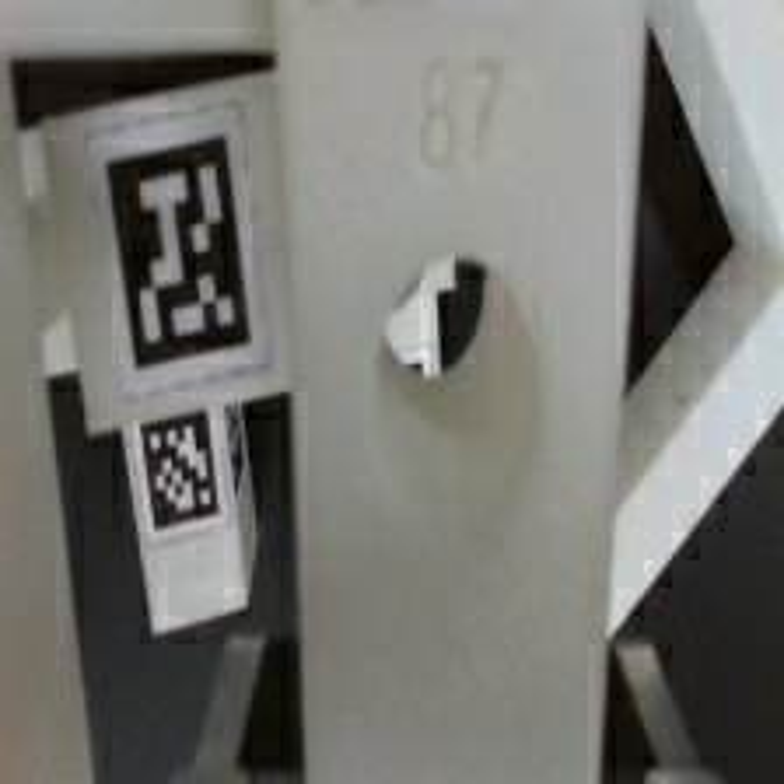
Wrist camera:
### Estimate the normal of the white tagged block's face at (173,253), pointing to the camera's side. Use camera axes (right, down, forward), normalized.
[0.02, 0.29, -0.96]

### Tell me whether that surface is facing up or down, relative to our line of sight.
Down.

